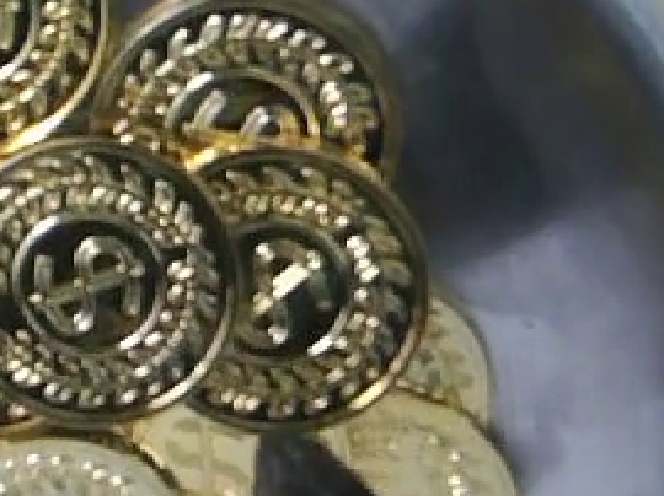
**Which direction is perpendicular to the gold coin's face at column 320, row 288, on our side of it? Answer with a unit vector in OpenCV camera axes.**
[0.10, 0.24, -0.97]

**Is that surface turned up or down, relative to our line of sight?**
down

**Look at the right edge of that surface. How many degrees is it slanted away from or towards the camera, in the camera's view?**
6 deg away from the camera

